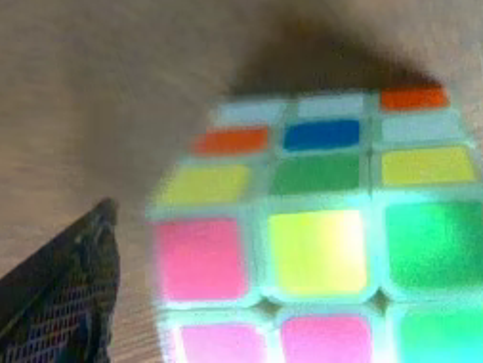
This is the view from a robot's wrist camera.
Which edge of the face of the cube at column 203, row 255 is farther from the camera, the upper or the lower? The lower edge
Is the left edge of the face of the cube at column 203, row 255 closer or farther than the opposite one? Farther
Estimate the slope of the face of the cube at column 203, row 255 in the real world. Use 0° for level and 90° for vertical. 11 deg
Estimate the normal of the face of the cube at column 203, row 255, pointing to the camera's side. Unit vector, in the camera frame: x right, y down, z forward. [-0.28, 0.24, -0.93]
